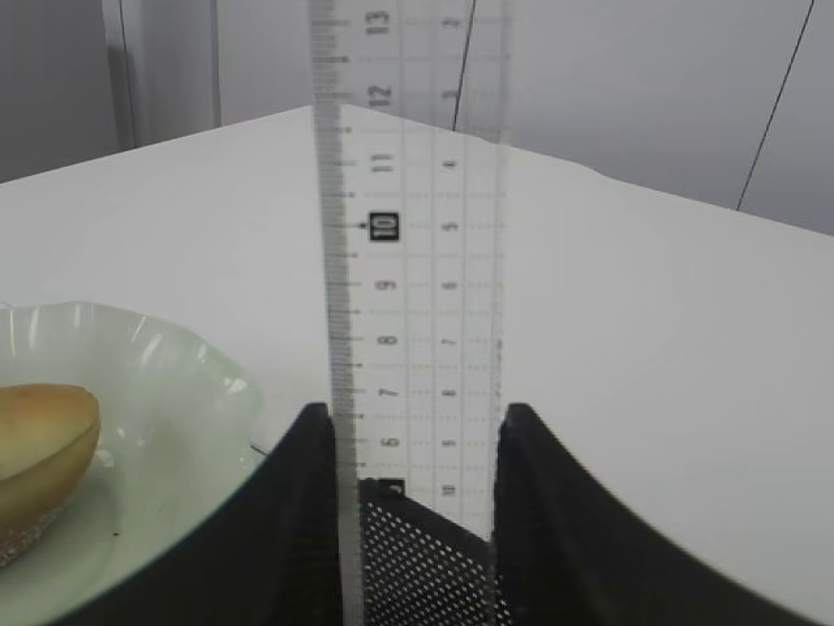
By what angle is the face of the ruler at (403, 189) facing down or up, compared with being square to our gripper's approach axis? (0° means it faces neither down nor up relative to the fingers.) 11° up
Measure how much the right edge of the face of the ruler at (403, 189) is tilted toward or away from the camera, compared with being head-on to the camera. 3° toward
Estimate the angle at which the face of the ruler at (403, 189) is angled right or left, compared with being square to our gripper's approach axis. 3° left
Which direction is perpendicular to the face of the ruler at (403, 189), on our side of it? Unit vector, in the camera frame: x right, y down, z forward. [-0.03, 0.27, -0.96]
